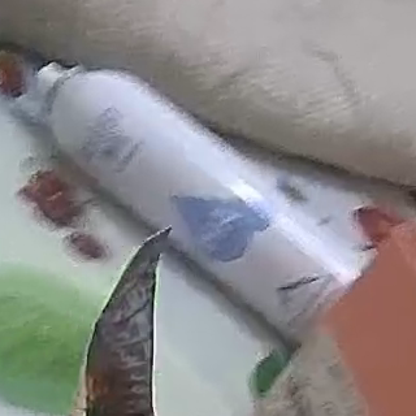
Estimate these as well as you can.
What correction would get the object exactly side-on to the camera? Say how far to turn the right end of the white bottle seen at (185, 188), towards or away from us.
Turn it 10° away from us.
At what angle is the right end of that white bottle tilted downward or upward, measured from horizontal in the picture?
39° down.
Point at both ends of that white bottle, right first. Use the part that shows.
(329, 309) and (38, 71)
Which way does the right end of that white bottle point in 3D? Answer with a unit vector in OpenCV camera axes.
[0.76, 0.64, -0.14]
